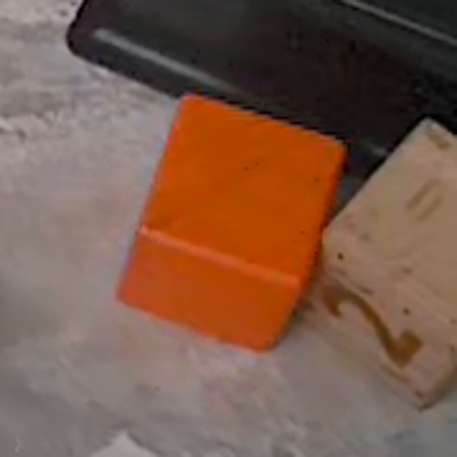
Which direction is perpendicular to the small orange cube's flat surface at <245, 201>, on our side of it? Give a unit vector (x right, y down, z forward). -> [0.19, -0.42, -0.89]
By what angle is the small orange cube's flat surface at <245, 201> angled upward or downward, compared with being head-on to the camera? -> Up by 26 deg.
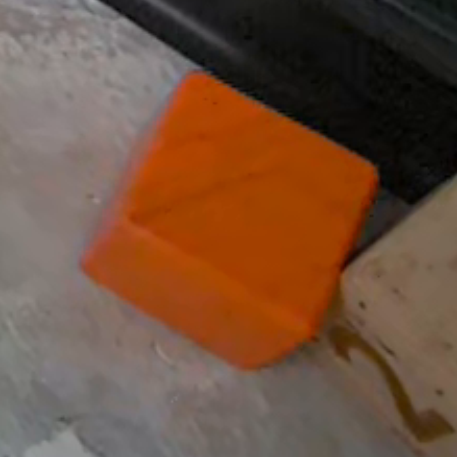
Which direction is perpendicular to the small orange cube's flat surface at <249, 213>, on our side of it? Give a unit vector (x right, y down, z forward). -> [0.26, -0.28, -0.92]
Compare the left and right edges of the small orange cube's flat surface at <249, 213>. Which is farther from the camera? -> Right.
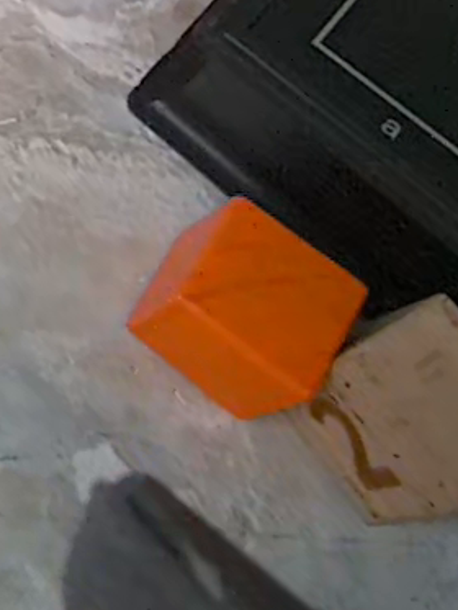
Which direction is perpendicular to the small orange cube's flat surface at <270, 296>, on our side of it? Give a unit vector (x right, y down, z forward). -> [0.39, -0.25, -0.89]
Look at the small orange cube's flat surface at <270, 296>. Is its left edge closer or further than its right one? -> Closer.
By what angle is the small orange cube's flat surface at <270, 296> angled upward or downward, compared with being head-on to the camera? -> Up by 17 deg.
